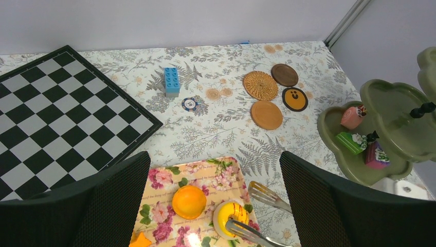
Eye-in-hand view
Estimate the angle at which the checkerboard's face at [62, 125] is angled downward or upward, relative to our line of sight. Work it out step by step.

Normal (right, down, forward): (0.23, -0.49, -0.84)
Result: 30° up

